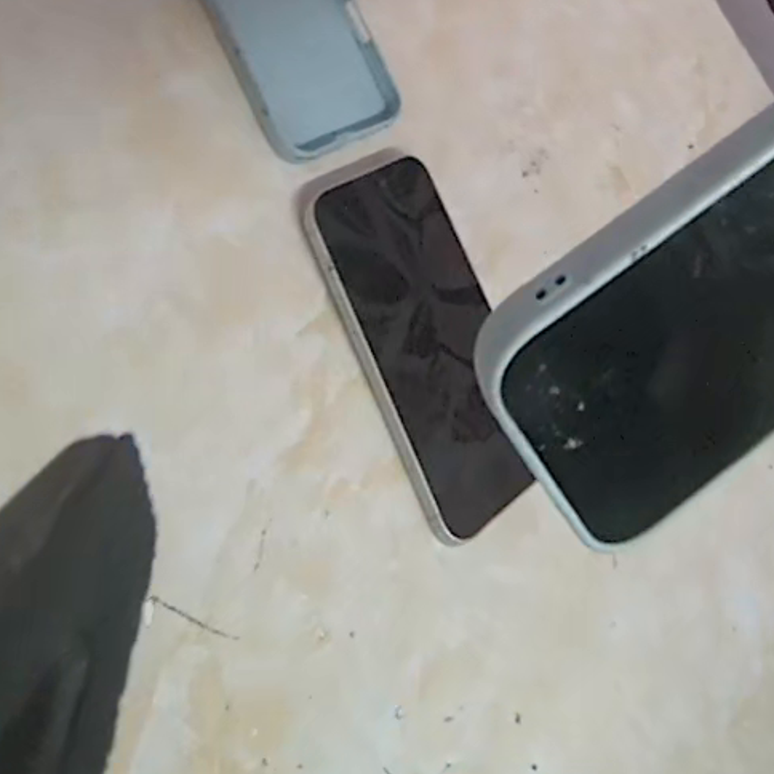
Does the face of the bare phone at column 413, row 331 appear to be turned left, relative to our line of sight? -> nope
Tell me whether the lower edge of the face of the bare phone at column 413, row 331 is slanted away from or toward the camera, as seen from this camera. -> toward
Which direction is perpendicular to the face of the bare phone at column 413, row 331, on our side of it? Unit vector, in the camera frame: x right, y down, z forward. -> (0.53, -0.27, -0.80)
